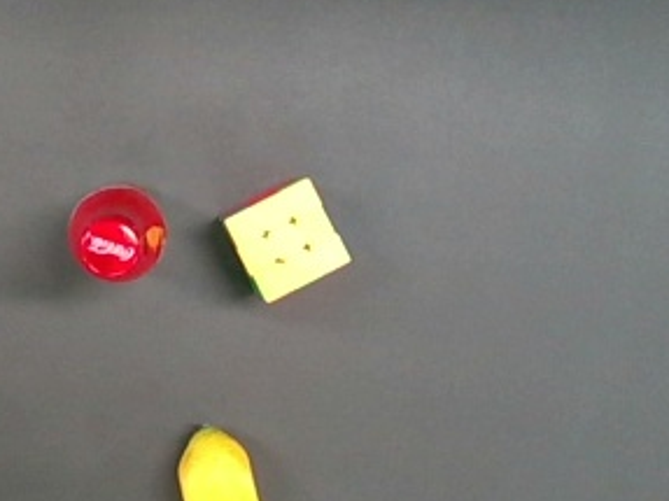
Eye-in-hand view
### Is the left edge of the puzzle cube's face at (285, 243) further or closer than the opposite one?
closer

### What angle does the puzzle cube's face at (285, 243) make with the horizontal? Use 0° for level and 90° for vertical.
1 deg

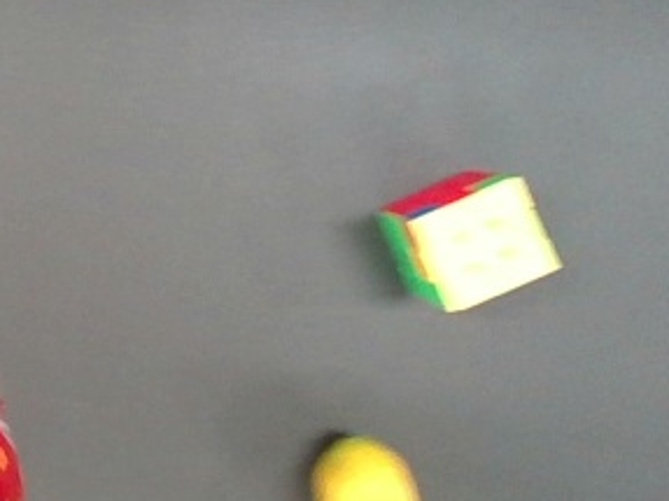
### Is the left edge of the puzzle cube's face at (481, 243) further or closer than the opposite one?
closer

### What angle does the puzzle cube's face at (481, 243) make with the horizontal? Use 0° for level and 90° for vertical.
1 deg

